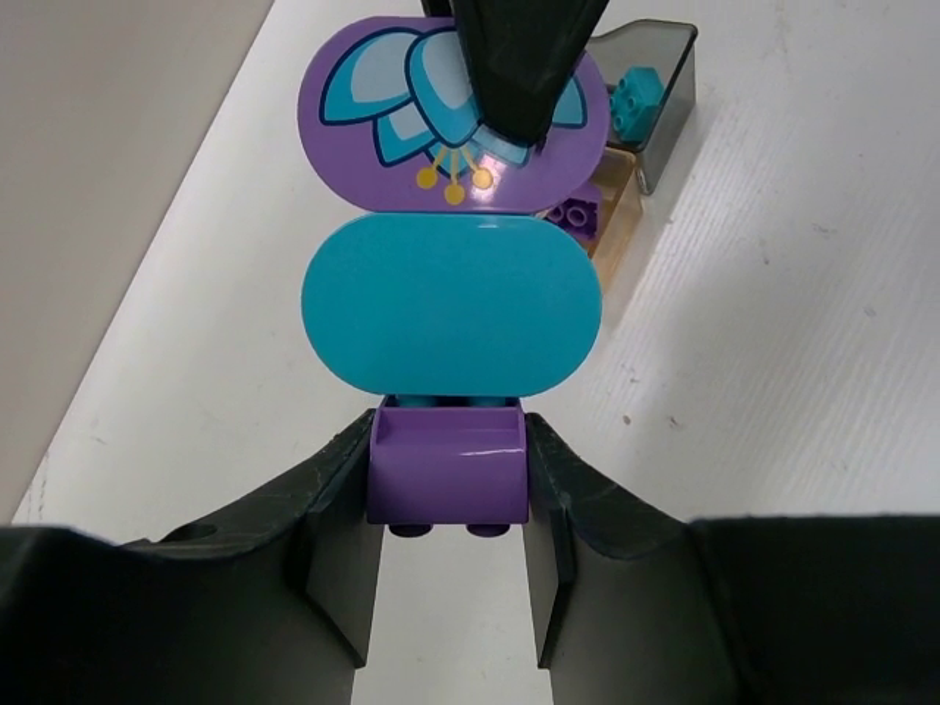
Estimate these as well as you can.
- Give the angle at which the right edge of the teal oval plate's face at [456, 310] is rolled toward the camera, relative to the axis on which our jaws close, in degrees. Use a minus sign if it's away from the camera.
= 0
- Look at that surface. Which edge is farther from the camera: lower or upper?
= lower
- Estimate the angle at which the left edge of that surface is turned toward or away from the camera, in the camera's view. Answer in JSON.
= {"direction": "away", "degrees": 2}
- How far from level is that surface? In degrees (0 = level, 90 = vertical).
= 36°
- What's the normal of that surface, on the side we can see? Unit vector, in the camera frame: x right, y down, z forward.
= [-0.02, 0.27, -0.96]
